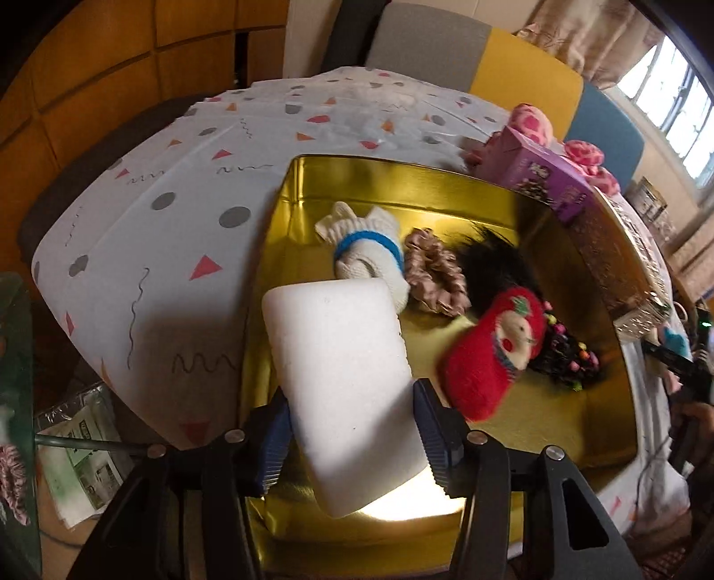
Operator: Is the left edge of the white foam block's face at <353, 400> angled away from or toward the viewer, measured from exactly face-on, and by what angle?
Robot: toward by 20 degrees
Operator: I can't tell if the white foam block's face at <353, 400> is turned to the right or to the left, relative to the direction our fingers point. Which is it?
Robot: right
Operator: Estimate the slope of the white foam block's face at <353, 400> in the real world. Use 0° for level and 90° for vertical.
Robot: 20 degrees
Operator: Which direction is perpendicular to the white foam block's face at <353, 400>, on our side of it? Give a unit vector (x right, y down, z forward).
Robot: (0.35, -0.29, -0.89)
